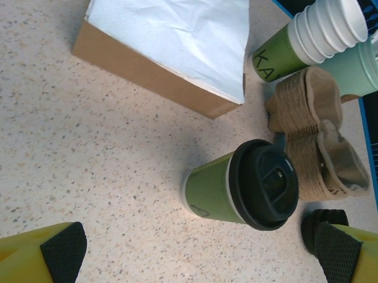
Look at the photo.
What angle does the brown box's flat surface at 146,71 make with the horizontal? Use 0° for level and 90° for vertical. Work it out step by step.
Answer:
Normal (right, down, forward): (-0.14, 0.93, -0.35)
Up: (0.57, -0.25, -0.79)
Result: 88°.
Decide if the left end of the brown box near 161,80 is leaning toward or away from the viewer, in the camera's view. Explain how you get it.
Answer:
Ends: left 76,38; right 233,116
Axis, right to left (right, down, forward): (-0.82, -0.31, -0.49)
Result: Toward the viewer.
